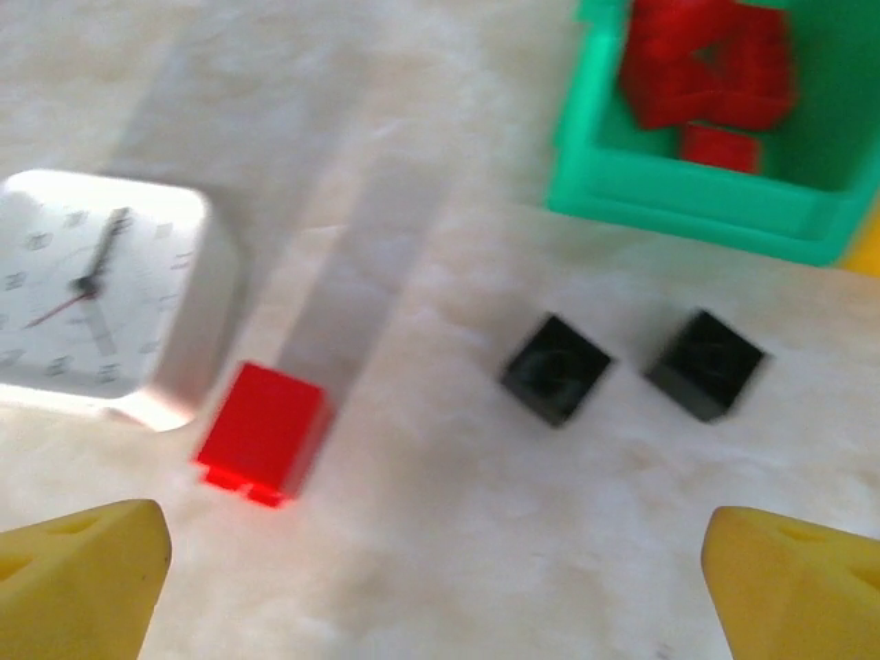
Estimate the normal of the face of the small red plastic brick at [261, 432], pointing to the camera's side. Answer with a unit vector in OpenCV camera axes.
[0.09, -0.36, -0.93]
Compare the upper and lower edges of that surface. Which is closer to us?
Lower
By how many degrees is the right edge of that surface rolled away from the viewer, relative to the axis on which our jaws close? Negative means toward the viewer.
4
